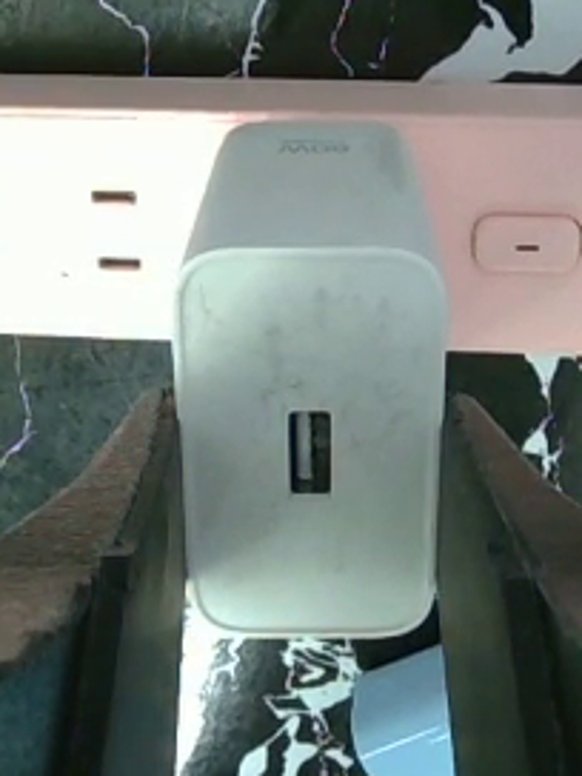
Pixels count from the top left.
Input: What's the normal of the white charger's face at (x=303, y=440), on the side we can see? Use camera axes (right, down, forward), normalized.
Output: [-0.05, 0.43, -0.90]
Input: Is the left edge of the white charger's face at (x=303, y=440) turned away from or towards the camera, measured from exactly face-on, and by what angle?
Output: away from the camera by 2 degrees
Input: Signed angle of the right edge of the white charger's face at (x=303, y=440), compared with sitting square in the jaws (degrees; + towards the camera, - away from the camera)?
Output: 1
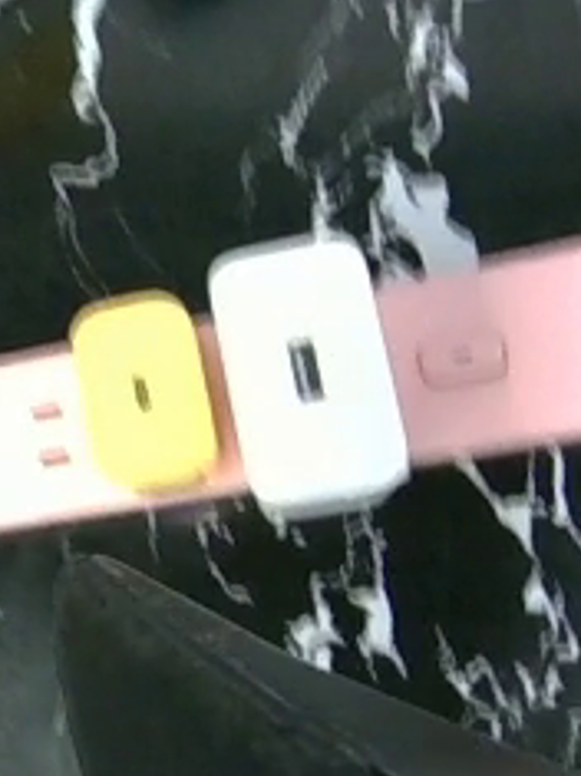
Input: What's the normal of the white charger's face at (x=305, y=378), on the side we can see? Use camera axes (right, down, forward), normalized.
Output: [0.02, -0.16, -0.99]
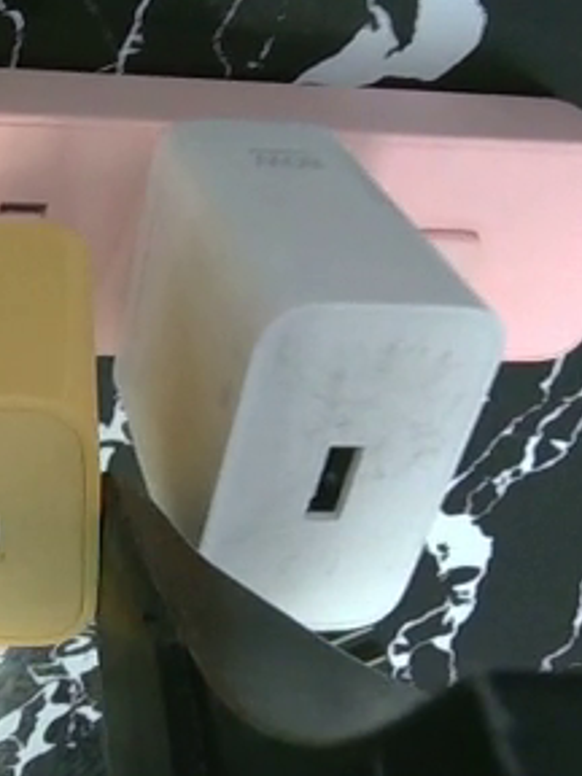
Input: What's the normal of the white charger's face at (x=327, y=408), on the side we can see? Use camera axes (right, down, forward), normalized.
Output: [0.32, 0.58, -0.75]
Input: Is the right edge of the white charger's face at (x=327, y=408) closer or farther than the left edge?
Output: farther
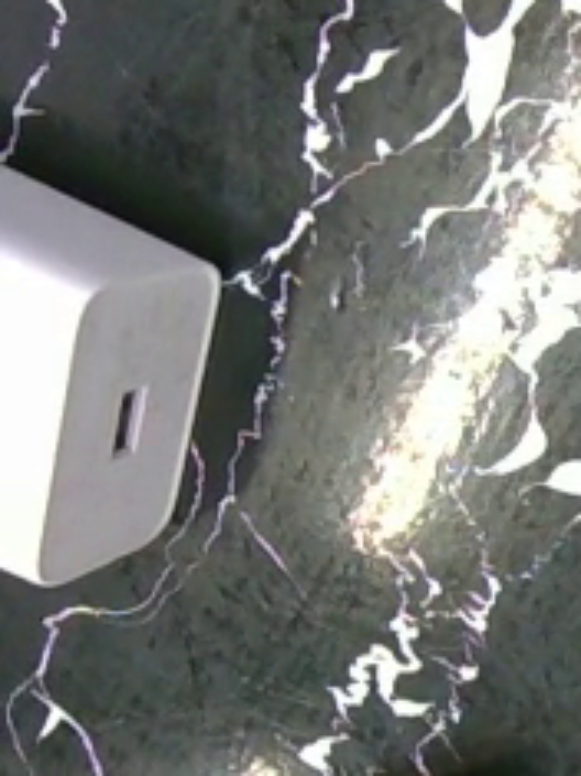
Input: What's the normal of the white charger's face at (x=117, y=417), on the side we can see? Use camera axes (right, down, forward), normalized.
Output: [0.81, 0.40, -0.43]
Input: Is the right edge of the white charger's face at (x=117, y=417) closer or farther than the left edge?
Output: farther
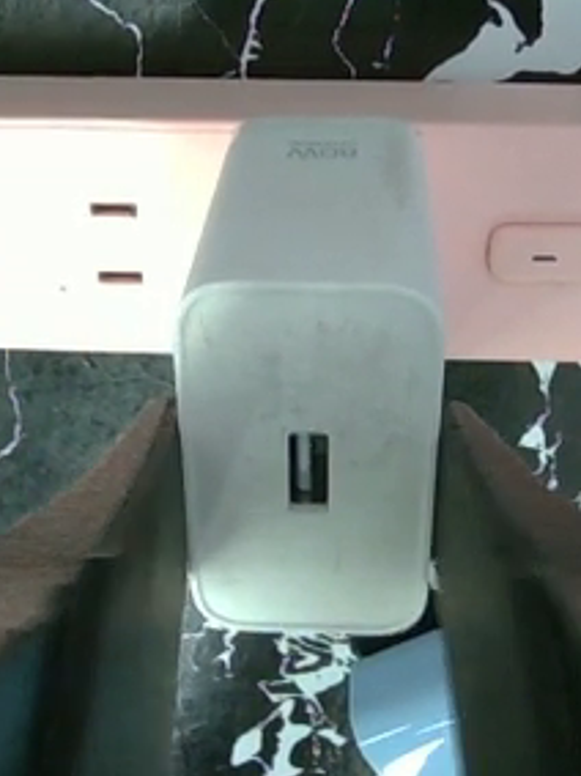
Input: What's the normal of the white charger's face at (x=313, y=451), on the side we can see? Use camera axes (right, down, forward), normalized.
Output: [-0.07, 0.52, -0.85]
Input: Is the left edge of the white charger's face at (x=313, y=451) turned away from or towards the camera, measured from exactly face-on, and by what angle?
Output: away from the camera by 4 degrees
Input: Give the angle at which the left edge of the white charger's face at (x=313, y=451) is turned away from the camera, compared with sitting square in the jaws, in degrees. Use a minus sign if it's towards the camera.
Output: 3
